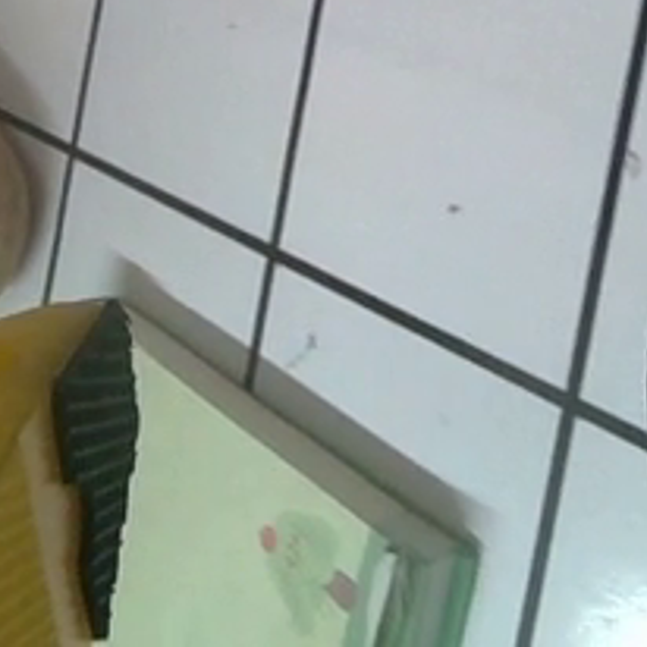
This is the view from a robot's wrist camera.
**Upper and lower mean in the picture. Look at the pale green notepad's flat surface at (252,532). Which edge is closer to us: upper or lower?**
upper

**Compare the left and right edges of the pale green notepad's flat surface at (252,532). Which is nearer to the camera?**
right

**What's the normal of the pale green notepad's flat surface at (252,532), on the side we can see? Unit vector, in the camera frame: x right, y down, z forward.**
[-0.75, 0.16, -0.64]

